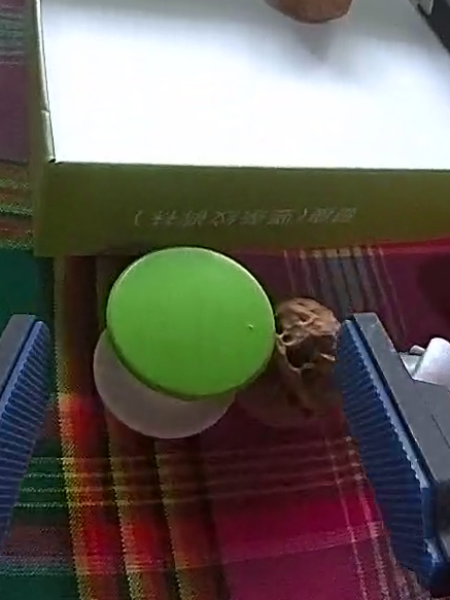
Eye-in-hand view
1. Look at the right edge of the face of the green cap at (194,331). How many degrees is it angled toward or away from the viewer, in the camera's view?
15 degrees away
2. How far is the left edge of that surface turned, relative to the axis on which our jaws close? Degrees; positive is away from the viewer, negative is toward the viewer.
-13
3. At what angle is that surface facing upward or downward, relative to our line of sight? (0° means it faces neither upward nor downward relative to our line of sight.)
22 degrees up
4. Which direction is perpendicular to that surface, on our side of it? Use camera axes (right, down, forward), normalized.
[0.28, -0.41, -0.87]
